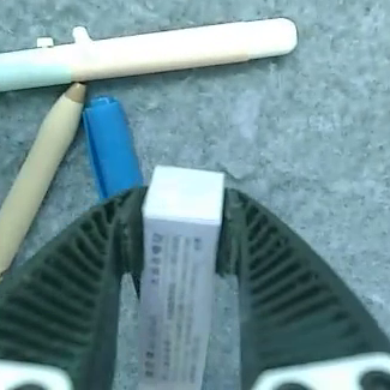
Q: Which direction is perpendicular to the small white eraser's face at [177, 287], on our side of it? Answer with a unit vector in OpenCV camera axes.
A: (-0.01, 0.52, -0.85)
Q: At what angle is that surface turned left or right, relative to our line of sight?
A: Left by 3°
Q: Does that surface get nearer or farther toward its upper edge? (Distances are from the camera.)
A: Nearer
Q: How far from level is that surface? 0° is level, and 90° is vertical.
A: 15°
